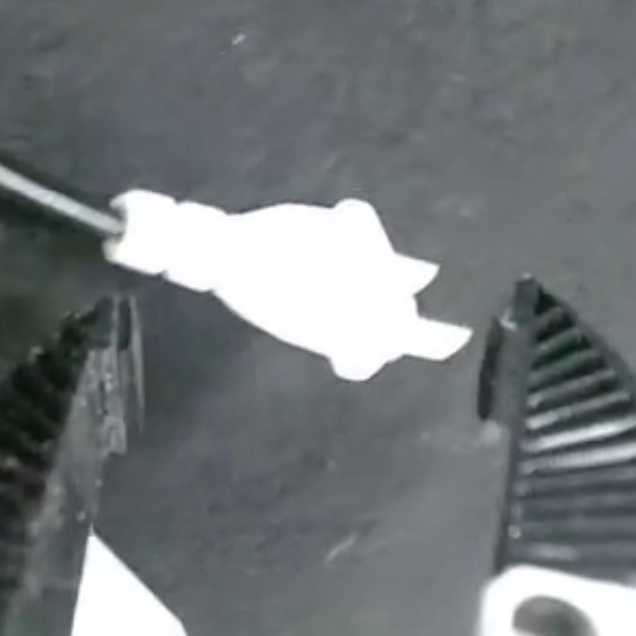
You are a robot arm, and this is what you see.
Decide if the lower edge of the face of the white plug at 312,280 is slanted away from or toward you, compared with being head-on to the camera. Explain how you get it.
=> Normal (right, down, forward): [0.52, 0.54, -0.66]
Result: away
